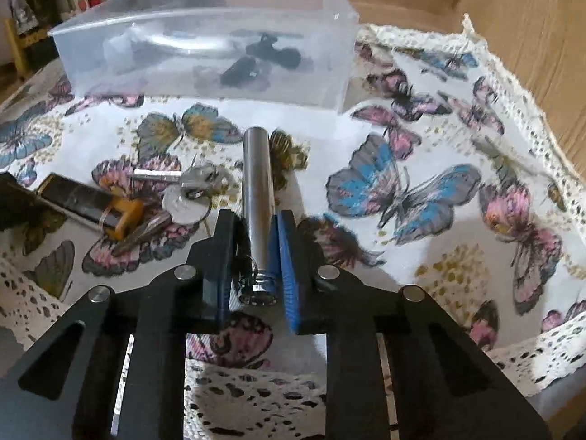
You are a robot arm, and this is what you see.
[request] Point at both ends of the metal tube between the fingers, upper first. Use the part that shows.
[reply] (256, 127) and (260, 304)
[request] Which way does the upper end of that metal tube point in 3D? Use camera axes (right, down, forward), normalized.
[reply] [-0.10, -0.79, 0.60]
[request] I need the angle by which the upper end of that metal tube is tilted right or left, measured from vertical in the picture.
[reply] 1 deg left.
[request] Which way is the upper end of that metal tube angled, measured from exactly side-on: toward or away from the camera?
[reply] Away from the camera.
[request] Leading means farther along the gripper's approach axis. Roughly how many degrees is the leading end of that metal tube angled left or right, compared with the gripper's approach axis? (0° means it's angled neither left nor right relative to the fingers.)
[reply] 0 deg.
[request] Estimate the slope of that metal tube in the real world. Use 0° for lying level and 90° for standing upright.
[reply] 6 deg.
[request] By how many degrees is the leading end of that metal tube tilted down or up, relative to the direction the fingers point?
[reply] 23 deg up.
